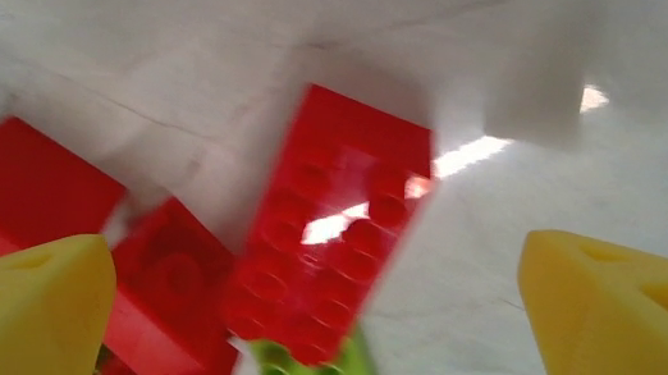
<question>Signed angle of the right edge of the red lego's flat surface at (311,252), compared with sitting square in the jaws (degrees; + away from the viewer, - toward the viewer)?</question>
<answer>-10</answer>
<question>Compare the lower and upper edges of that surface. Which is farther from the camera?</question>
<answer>the lower edge</answer>
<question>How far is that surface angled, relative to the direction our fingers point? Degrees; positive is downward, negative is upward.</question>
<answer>-7</answer>
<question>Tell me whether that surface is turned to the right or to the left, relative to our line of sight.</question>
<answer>to the left</answer>
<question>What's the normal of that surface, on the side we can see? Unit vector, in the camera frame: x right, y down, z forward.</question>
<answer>x=-0.14, y=0.53, z=-0.84</answer>
